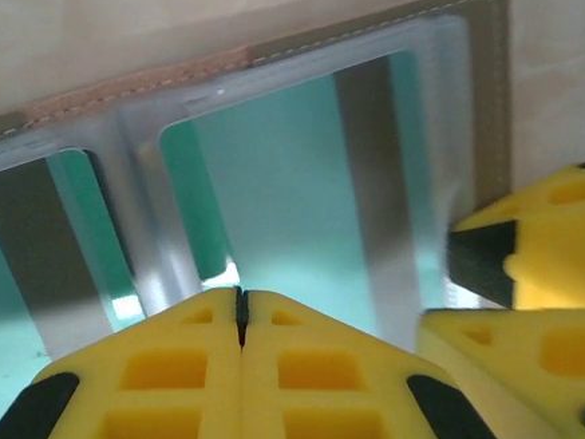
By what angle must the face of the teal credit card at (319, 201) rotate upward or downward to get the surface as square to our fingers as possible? turn it 12 degrees down
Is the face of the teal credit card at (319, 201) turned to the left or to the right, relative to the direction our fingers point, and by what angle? 17 degrees right
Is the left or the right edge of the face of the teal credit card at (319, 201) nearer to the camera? left
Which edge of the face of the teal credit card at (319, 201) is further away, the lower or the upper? lower
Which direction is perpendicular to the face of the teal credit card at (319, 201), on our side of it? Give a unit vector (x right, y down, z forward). [0.37, 0.38, -0.85]
